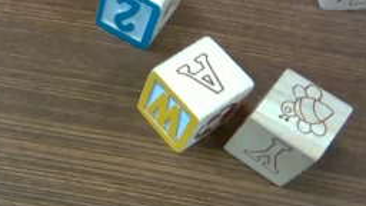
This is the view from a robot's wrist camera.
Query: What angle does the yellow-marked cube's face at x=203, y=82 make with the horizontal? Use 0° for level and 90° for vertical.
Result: 0°
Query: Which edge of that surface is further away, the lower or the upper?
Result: the upper edge
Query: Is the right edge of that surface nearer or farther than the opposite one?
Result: farther
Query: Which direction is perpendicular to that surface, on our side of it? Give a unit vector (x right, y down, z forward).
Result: x=0.28, y=-0.53, z=-0.80
